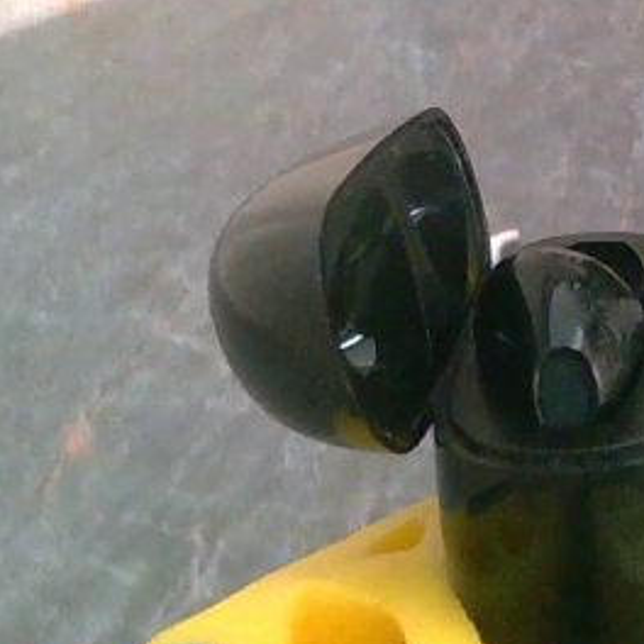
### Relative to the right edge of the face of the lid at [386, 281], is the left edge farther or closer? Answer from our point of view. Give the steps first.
Normal (right, down, forward): (0.80, -0.24, -0.55)
Result: closer

